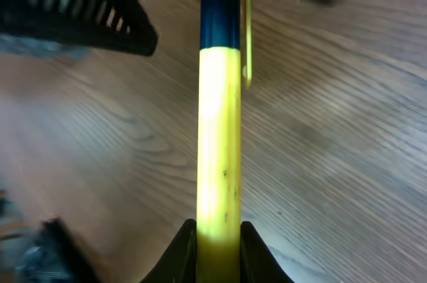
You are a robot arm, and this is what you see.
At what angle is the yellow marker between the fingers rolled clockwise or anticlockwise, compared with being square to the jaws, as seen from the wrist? Clockwise by 1 degree
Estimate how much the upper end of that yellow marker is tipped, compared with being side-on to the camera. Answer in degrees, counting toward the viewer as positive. -7
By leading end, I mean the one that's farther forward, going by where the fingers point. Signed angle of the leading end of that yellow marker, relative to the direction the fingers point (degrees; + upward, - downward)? 60
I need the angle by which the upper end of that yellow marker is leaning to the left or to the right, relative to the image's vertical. To the right by 1 degree
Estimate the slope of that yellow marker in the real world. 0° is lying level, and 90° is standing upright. 4 degrees
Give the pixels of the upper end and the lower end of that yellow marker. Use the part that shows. x=221, y=0 and x=216, y=282
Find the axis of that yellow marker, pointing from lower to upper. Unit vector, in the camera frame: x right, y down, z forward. x=0.02, y=-1.00, z=0.09
